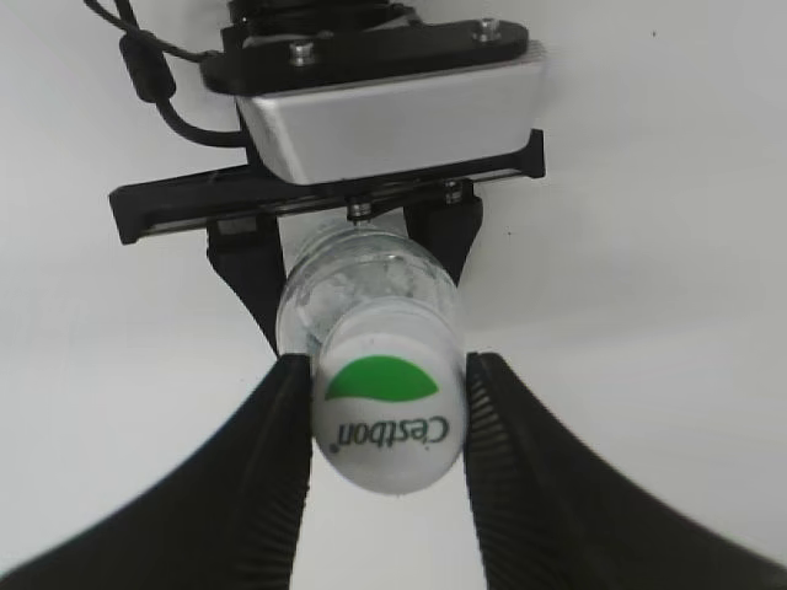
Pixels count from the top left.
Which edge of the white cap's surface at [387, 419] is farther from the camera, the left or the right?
Left
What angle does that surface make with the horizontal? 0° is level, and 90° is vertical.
15 degrees
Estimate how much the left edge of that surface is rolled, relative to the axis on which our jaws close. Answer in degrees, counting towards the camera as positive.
-10
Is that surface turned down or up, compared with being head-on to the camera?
Down
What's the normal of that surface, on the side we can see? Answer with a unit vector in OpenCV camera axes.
[-0.16, 0.20, -0.97]
